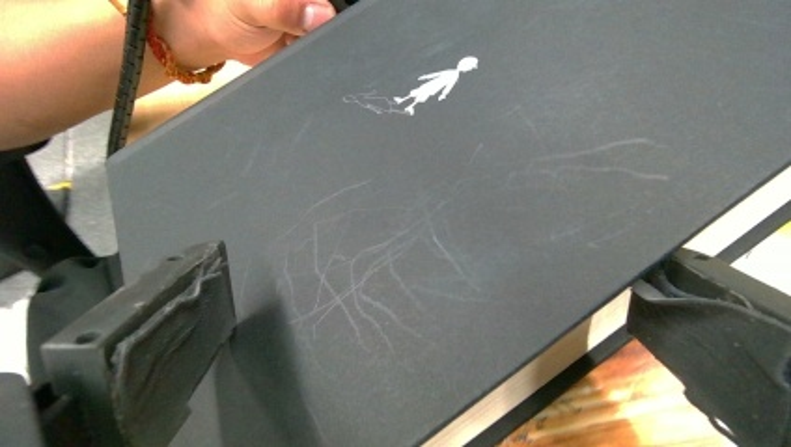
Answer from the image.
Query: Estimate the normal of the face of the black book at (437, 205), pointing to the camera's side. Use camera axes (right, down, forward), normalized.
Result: [-0.25, -0.51, -0.82]
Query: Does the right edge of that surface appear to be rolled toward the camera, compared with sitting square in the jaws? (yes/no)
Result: yes
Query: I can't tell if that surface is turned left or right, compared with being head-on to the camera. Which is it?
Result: left
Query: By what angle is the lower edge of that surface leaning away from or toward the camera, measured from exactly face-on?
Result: toward by 34 deg
